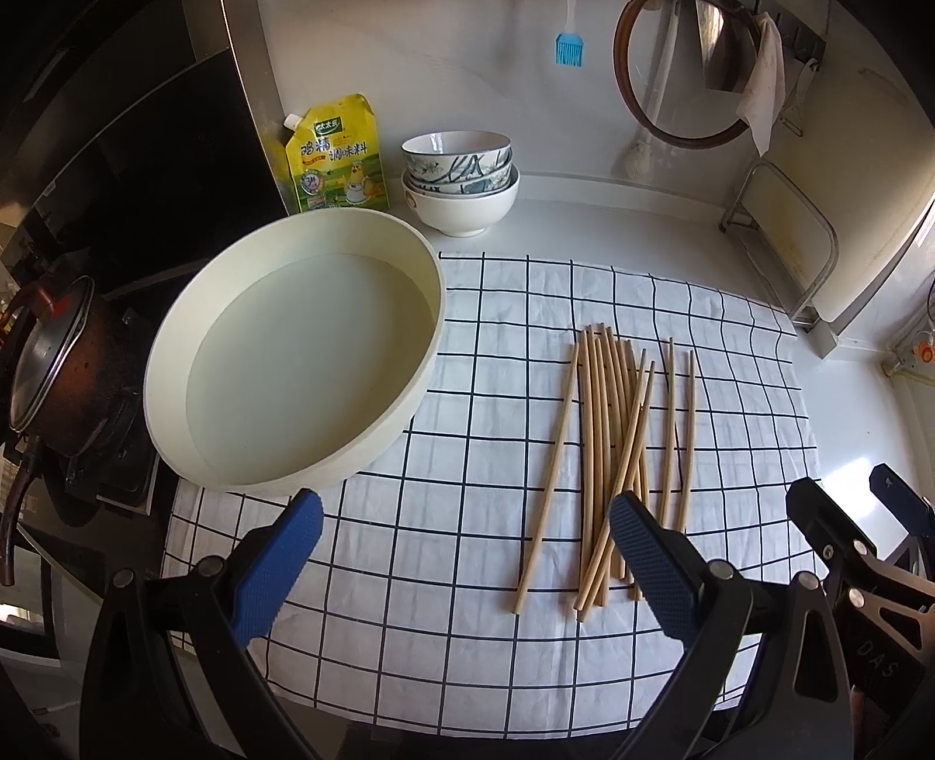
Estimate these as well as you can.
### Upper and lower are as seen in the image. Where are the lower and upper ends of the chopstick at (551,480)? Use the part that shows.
(516,614) and (577,342)

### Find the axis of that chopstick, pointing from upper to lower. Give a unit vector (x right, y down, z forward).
(-0.28, 0.84, -0.46)

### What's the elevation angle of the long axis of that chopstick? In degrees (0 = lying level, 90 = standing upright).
2 degrees

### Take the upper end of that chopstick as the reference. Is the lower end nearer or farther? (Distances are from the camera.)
nearer

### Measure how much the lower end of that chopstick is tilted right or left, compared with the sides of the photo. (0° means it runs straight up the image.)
left by 13 degrees

